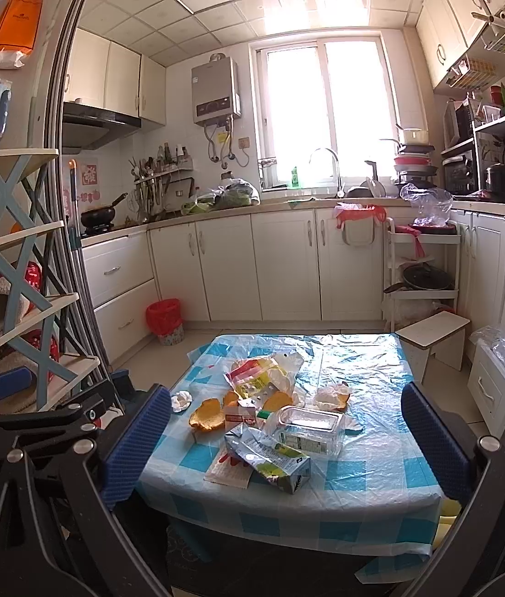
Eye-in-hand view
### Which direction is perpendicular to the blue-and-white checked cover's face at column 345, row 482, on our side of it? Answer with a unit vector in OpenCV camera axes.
[-0.12, -0.95, -0.29]

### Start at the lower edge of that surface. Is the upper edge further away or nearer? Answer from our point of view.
further away

